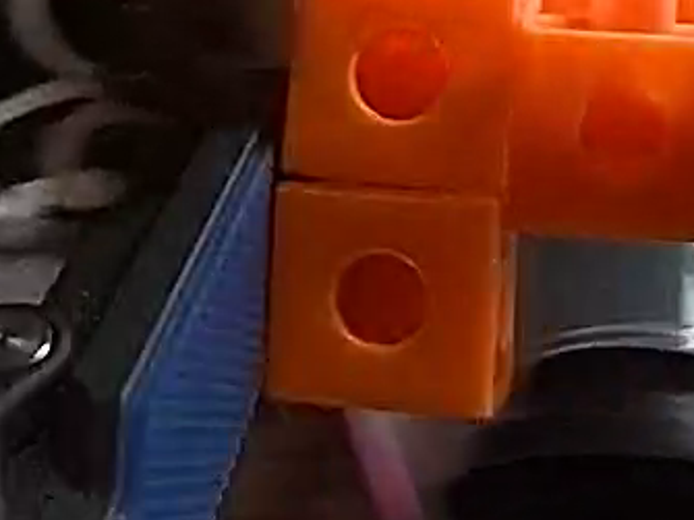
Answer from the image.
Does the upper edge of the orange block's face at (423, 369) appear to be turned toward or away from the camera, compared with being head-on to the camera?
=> Toward the camera
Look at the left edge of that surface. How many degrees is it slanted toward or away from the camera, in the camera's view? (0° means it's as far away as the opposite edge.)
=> 4° away from the camera
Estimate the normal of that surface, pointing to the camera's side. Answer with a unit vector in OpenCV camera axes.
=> [-0.14, 0.16, -0.98]
